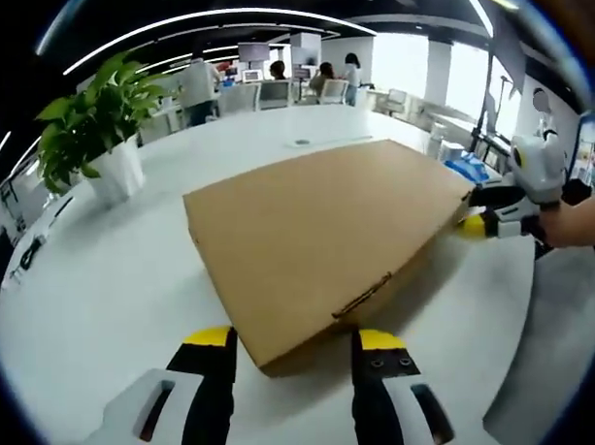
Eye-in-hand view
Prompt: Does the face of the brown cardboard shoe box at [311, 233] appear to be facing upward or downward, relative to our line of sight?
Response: up

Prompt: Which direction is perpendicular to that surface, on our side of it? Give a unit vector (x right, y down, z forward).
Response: x=0.00, y=-0.73, z=-0.69

